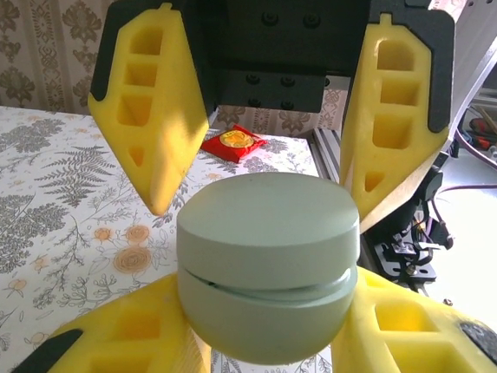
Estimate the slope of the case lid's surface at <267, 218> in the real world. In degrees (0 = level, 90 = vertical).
17°
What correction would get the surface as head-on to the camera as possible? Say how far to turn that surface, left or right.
turn it 1° right
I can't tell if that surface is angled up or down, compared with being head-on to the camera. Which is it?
up
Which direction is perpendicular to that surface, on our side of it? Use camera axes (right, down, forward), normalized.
(-0.03, -0.93, -0.36)
